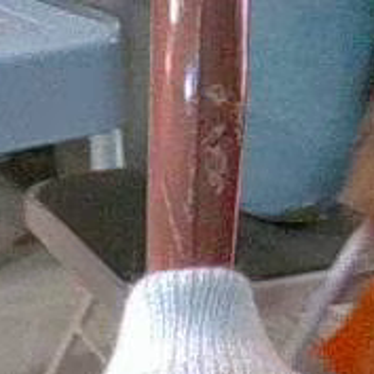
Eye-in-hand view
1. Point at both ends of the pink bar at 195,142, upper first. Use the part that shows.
199,0 and 191,270
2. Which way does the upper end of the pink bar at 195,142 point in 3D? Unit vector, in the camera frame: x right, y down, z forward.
x=0.01, y=-1.00, z=0.02
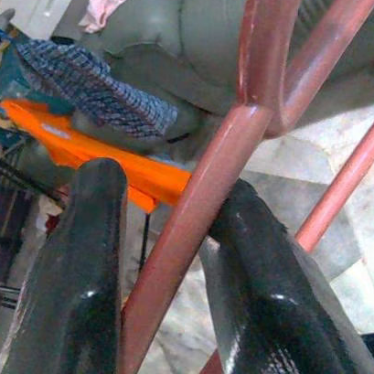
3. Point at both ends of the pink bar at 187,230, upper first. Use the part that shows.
254,103 and 113,368
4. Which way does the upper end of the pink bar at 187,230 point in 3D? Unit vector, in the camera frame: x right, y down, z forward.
x=0.47, y=-0.88, z=-0.01
